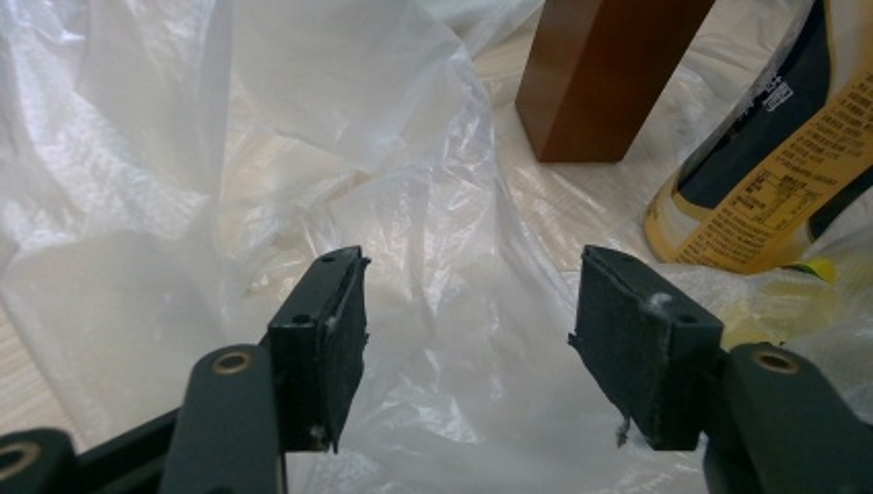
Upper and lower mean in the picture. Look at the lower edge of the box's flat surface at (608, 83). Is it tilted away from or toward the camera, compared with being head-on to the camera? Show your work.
Normal (right, down, forward): x=0.11, y=0.78, z=-0.61
Result: Away.
